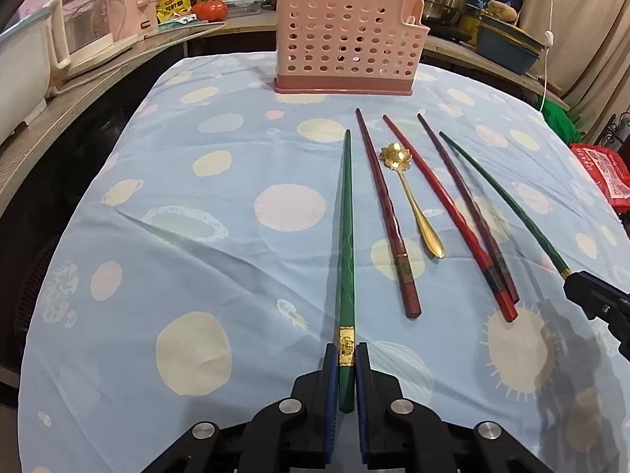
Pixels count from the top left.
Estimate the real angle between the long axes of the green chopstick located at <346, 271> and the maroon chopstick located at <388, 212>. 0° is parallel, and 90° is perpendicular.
8°
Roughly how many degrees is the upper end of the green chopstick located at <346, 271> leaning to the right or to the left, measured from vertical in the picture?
0°
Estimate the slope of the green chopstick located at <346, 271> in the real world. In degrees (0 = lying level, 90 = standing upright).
6°
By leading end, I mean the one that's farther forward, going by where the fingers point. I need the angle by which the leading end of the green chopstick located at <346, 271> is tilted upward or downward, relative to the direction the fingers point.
39° upward
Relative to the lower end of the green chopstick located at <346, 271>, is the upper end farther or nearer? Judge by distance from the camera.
farther
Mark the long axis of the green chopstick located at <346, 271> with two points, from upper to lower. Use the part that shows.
<347, 129> and <346, 412>
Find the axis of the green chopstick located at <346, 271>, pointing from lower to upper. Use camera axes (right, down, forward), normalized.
x=0.07, y=-0.72, z=0.69
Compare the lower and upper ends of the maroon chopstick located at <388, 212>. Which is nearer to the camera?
the lower end
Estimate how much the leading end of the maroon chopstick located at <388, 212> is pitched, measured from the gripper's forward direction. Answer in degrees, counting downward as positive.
-44
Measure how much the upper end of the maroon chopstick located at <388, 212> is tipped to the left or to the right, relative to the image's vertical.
15° to the left
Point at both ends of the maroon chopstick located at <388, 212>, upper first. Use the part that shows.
<357, 108> and <414, 318>
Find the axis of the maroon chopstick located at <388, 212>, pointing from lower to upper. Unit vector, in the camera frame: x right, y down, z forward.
x=-0.04, y=-0.78, z=0.63
